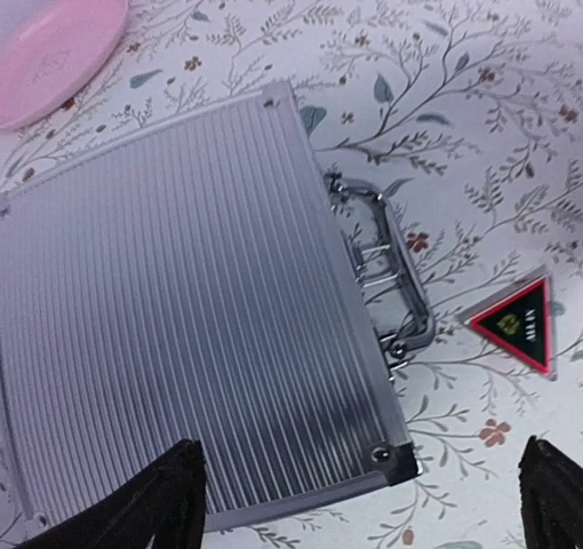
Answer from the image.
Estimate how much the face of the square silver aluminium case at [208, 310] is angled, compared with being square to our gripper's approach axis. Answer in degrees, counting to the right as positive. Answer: 3
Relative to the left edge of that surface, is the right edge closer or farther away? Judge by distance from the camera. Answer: closer
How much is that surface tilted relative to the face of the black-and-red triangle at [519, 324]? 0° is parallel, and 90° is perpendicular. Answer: 2 degrees
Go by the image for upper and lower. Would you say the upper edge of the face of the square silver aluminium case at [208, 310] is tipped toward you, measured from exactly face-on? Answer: no
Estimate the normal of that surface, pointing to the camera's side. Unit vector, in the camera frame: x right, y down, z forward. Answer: x=-0.14, y=-0.27, z=-0.95
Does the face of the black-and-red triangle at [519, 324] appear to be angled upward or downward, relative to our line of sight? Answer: up
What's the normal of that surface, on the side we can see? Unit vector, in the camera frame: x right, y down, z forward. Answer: x=-0.15, y=-0.30, z=-0.94
